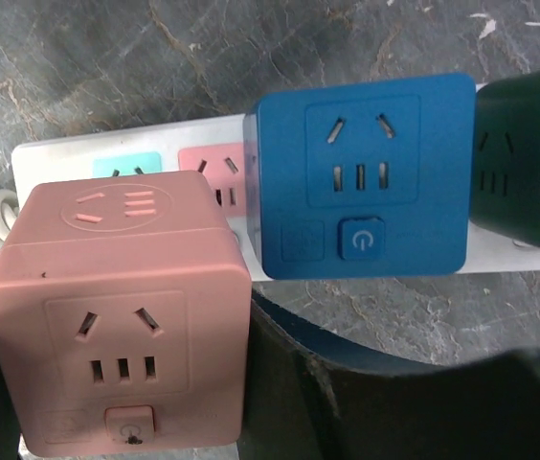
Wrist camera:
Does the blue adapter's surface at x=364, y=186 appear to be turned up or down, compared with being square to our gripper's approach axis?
Up

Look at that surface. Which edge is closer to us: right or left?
The left edge

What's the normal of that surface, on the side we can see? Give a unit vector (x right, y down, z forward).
x=0.12, y=0.20, z=-0.97

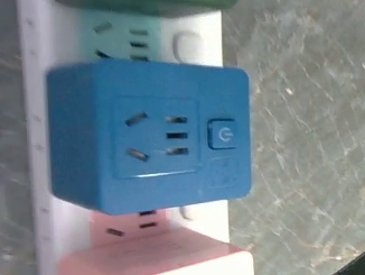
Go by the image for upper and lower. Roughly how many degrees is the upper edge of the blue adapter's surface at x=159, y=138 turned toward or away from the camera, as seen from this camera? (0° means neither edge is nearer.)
Toward the camera by 3°

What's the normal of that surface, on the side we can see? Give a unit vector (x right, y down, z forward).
x=0.39, y=0.04, z=-0.92

